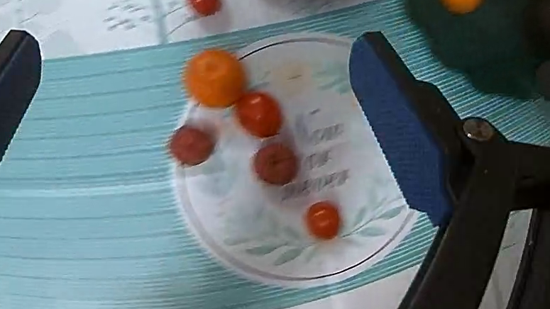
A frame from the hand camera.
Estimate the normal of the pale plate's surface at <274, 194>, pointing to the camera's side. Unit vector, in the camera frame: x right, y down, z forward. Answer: (0.11, -0.11, -0.99)
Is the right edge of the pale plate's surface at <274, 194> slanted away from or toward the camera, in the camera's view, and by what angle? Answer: 6 degrees away
